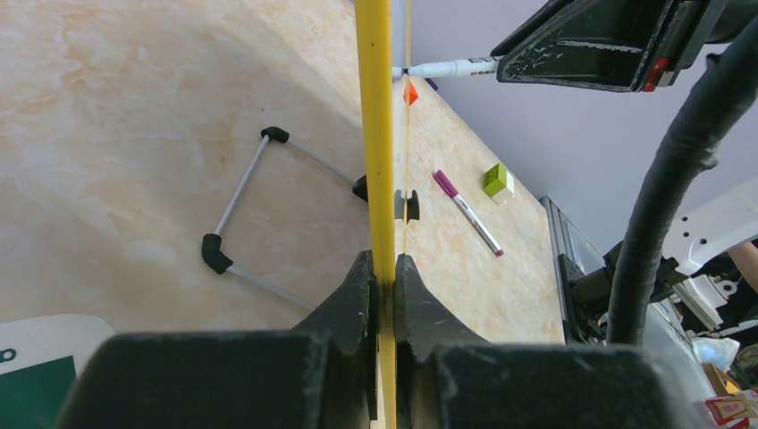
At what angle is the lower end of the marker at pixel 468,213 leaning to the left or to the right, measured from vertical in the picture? 38 degrees to the right
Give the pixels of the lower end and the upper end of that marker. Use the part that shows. 501,255 and 436,172
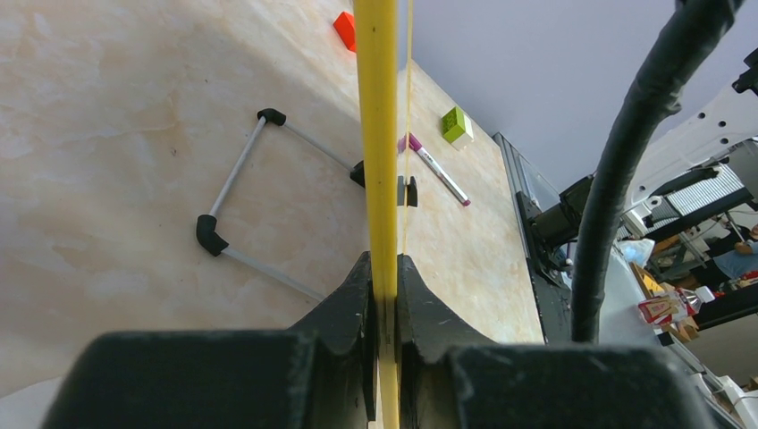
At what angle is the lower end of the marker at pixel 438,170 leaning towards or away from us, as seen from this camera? 10 degrees away from us
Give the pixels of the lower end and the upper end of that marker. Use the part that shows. 468,205 and 407,136
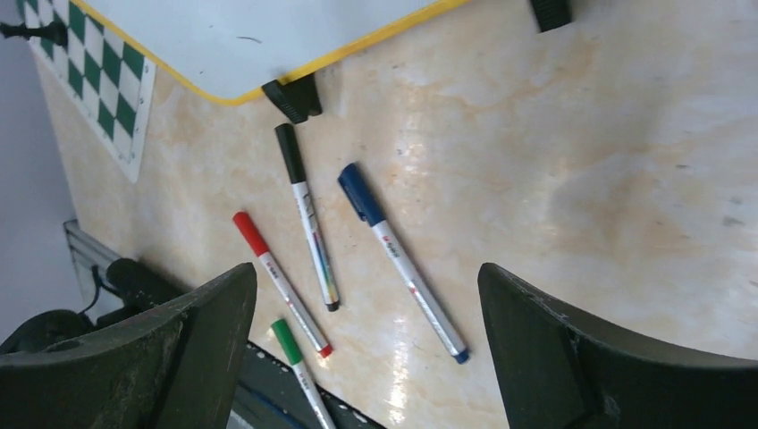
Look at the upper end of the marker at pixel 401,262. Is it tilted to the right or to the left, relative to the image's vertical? To the left
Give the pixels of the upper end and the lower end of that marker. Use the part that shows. 343,168 and 464,362
